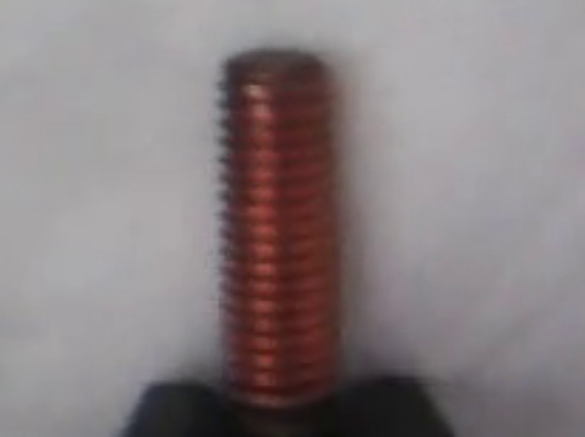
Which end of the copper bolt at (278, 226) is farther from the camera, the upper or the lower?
the lower end
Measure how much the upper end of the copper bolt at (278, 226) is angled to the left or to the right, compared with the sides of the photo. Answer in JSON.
{"direction": "left", "degrees": 3}
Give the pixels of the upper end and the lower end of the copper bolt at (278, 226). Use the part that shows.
(270, 49) and (287, 407)
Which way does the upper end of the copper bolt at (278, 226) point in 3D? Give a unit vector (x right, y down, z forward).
x=-0.04, y=-0.97, z=-0.23
